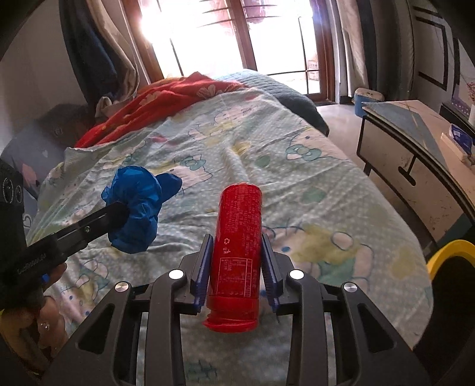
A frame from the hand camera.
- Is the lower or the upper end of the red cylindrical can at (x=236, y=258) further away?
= Upper.
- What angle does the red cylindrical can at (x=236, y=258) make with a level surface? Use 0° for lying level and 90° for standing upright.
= 11°.
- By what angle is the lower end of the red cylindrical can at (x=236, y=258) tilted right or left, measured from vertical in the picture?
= 3° left.
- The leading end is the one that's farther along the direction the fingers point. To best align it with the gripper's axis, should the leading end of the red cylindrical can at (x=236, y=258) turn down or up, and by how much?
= Turn it 45° down.
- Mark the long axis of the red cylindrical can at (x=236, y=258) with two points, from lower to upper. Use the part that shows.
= (x=232, y=333) and (x=239, y=182)
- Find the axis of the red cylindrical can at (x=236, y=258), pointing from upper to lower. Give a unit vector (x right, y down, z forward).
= (-0.04, 0.85, -0.52)
